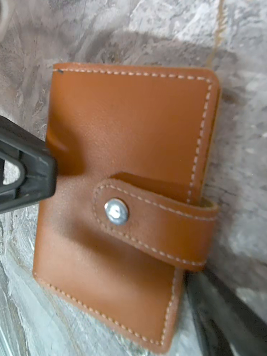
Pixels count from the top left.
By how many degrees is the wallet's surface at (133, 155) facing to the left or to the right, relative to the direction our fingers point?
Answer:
37 degrees left
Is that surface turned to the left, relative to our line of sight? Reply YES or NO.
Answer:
YES
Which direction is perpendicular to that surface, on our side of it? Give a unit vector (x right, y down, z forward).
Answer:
(-0.38, 0.18, -0.91)
